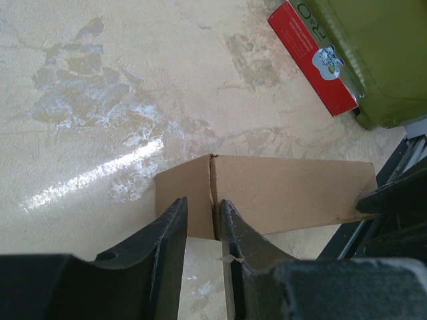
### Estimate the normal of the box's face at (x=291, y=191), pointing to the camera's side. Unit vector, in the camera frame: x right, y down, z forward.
x=0.51, y=-0.20, z=-0.84

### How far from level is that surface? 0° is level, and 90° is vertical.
4°

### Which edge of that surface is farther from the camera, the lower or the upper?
upper

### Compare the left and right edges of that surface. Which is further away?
right

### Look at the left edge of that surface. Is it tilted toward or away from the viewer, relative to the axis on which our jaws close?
toward

